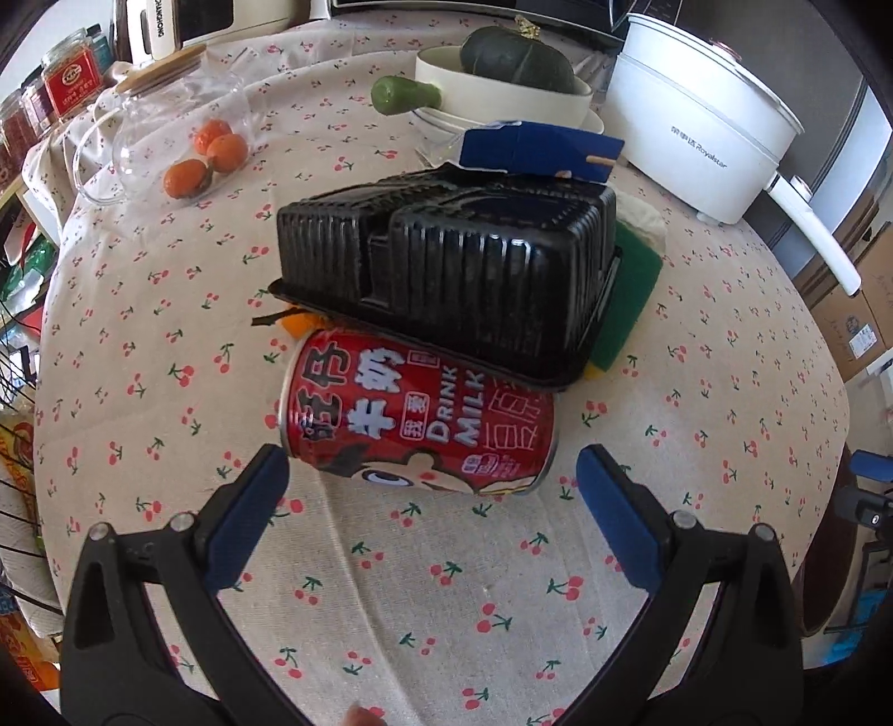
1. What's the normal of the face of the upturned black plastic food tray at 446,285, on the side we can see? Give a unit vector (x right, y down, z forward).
[-0.49, 0.44, -0.76]
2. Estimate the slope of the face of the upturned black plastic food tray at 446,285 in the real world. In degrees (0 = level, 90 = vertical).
64 degrees
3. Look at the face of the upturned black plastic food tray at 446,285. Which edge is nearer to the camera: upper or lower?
Upper
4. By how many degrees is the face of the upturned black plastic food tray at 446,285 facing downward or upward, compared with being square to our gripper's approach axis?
Down by 14 degrees
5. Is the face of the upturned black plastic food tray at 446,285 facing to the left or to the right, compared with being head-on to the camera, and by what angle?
Left by 30 degrees
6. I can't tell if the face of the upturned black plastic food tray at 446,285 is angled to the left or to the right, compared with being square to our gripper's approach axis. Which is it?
Left
